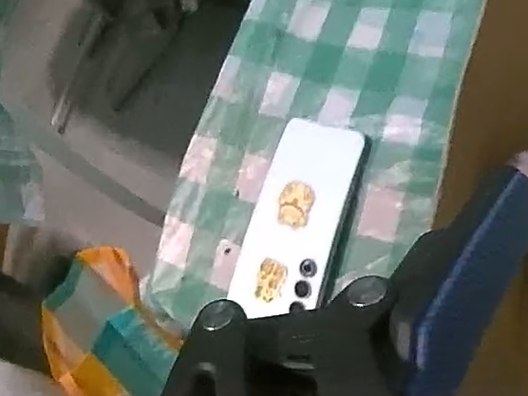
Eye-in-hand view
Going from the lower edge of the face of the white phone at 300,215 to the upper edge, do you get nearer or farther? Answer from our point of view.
farther
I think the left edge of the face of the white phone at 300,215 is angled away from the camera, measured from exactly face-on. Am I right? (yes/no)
yes
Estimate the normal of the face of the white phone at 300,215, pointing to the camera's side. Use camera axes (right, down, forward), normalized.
[-0.54, -0.40, -0.74]
